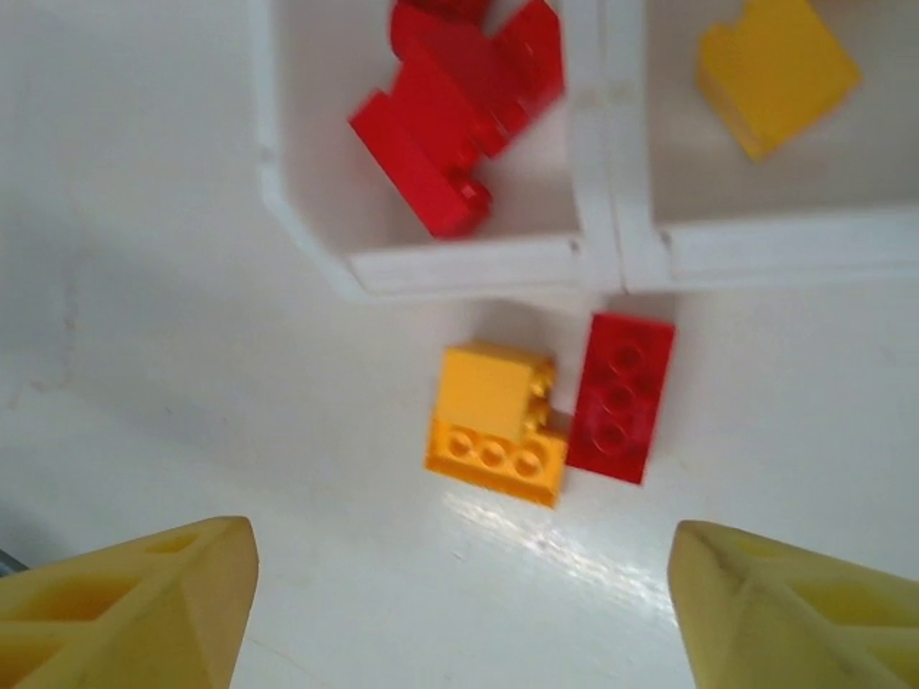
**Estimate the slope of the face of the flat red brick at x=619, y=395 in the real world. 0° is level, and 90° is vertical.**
2 deg

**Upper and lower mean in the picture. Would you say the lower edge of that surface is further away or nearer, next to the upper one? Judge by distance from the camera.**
further away

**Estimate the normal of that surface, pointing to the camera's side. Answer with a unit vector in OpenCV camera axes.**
(-0.34, 0.10, -0.93)

